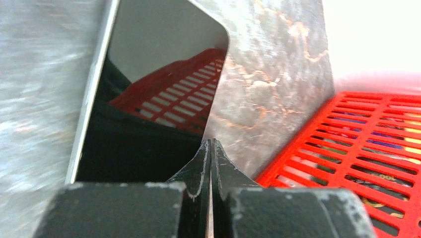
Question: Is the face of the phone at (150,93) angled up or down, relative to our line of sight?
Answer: down

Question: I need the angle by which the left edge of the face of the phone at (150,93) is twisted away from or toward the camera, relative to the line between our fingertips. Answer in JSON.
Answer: {"direction": "toward", "degrees": 45}

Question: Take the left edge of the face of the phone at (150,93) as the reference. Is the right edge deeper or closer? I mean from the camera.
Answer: deeper

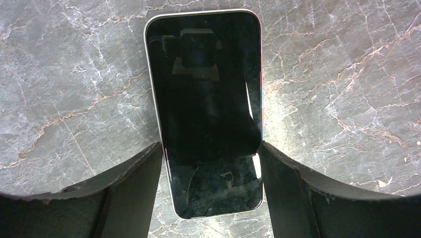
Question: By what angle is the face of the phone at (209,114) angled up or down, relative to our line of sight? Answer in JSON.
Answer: {"direction": "down", "degrees": 16}

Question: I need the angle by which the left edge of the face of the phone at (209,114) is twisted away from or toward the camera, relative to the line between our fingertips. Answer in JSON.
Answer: {"direction": "toward", "degrees": 3}

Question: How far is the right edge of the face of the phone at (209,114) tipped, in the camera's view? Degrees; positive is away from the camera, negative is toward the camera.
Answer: 3

